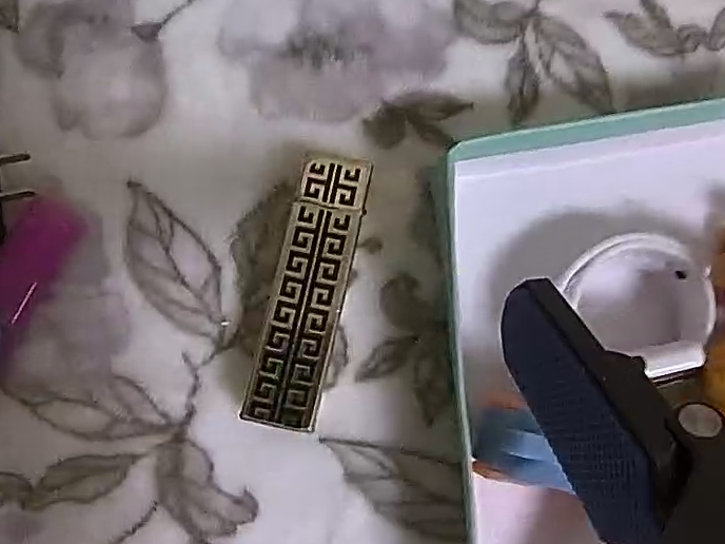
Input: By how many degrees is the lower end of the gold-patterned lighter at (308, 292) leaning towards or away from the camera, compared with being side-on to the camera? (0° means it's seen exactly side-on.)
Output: 6° towards the camera.
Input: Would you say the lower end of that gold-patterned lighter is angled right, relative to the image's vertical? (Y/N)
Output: N
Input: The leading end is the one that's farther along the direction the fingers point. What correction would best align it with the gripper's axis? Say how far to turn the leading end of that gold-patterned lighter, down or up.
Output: Turn it 54° down.
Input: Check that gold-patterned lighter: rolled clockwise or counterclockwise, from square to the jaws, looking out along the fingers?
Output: Clockwise.
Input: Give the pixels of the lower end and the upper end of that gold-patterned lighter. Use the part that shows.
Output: (274, 427) and (339, 156)
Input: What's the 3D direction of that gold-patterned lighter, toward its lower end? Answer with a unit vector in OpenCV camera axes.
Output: (-0.20, 0.97, -0.15)
